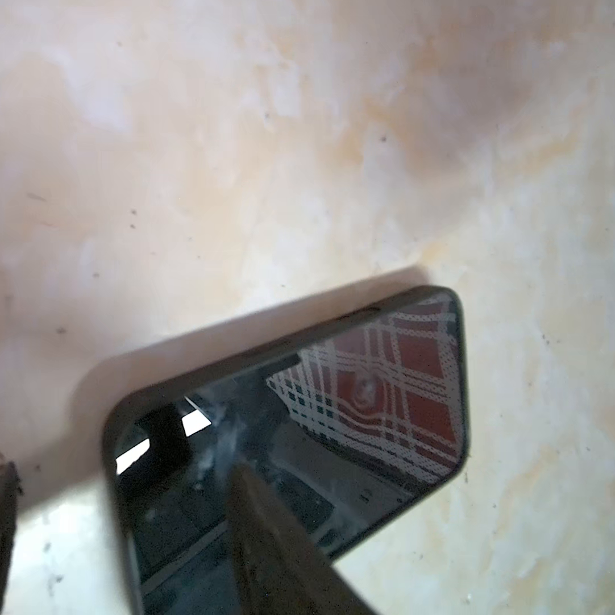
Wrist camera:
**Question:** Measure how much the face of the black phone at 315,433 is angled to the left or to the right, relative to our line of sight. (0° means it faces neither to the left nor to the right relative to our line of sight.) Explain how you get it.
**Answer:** Normal (right, down, forward): [0.74, 0.11, -0.66]
Result: to the right by 50°

